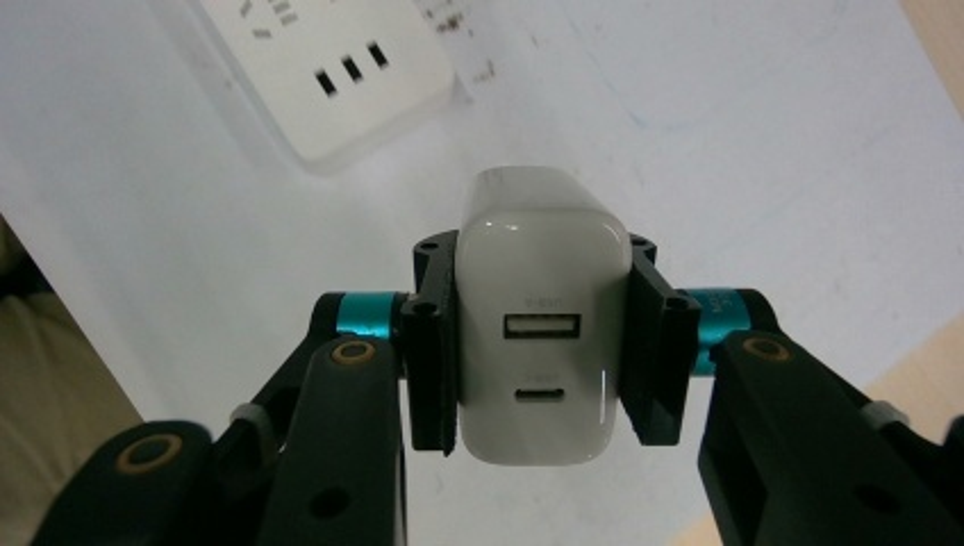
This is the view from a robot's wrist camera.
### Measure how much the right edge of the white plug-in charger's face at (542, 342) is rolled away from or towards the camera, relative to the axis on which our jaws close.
0°

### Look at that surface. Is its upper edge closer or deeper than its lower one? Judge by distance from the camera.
closer

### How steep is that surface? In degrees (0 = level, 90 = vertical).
21°

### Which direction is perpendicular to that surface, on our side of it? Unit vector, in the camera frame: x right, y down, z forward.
[0.00, 0.29, -0.96]

